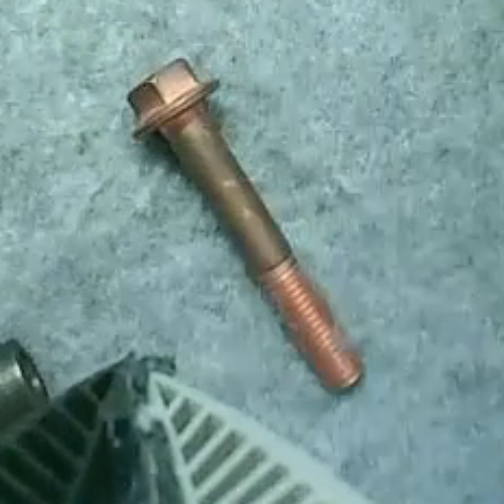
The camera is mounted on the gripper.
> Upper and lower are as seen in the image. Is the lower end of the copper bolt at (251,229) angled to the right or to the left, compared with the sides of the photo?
right
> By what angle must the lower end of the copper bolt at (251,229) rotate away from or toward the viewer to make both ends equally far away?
turn it 6° toward the viewer
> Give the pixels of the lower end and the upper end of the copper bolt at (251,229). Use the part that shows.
(350,387) and (154,73)
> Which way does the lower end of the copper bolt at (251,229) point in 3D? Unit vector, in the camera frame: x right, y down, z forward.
(0.53, 0.84, 0.12)
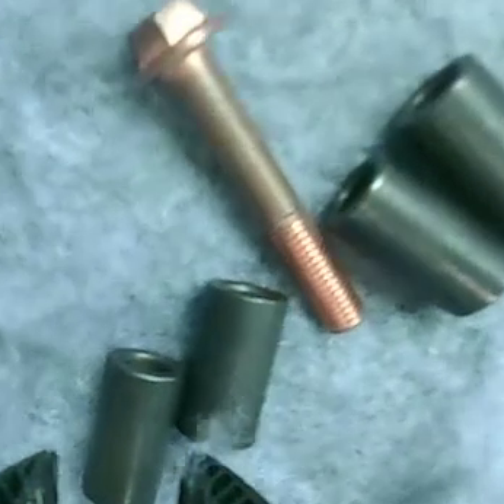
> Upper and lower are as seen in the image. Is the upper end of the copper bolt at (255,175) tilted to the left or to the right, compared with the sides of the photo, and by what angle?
32° left
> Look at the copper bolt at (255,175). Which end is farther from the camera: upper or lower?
lower
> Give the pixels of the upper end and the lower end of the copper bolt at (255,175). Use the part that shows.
(152,13) and (352,327)
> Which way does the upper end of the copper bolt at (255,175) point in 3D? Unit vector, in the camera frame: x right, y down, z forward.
(-0.53, -0.79, -0.32)
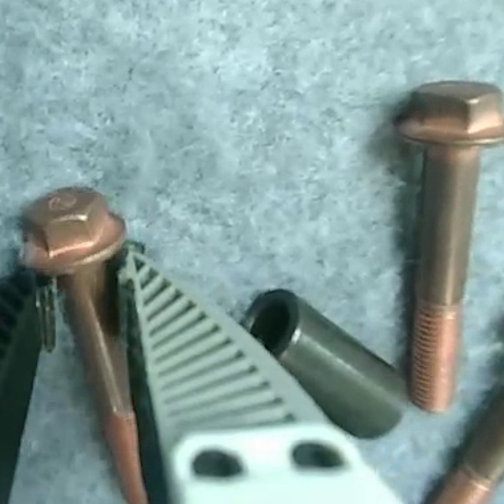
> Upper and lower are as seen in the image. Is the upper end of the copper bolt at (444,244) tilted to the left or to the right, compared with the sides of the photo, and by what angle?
4° right
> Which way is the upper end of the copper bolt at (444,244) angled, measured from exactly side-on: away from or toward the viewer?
toward
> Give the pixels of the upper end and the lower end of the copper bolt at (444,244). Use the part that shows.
(456,81) and (430,411)
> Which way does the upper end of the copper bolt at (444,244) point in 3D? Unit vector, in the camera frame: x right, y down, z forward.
(-0.03, -0.89, -0.46)
